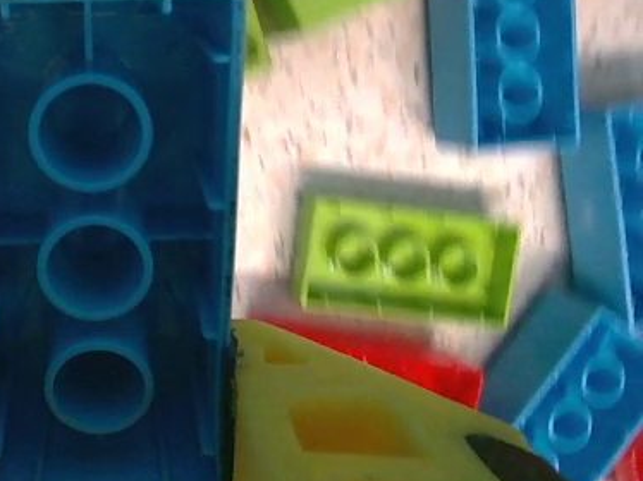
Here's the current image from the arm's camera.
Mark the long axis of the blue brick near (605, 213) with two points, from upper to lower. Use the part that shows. (604, 105) and (607, 325)
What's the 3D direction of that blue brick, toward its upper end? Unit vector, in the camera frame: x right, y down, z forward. x=-0.02, y=-0.96, z=-0.28
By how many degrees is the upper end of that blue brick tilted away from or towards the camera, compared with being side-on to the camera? towards the camera by 14°
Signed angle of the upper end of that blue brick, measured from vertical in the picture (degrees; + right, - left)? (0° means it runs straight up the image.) -1
